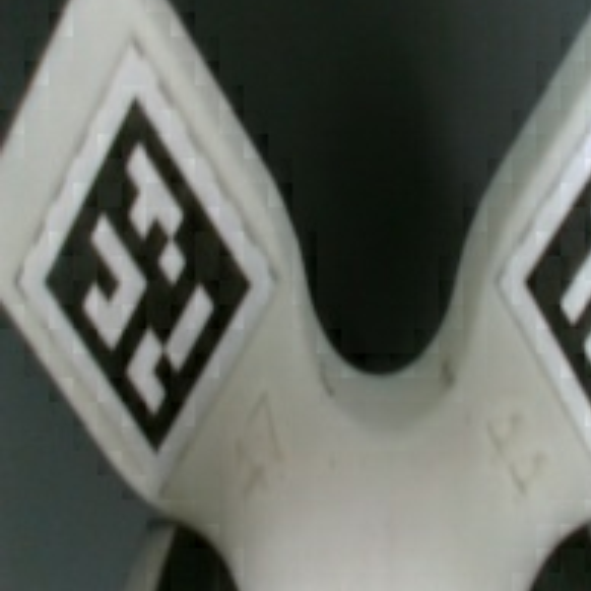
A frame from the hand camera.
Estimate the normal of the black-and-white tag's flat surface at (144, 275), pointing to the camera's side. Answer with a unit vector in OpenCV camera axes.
(-0.06, 0.33, -0.94)

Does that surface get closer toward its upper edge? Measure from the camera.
Yes

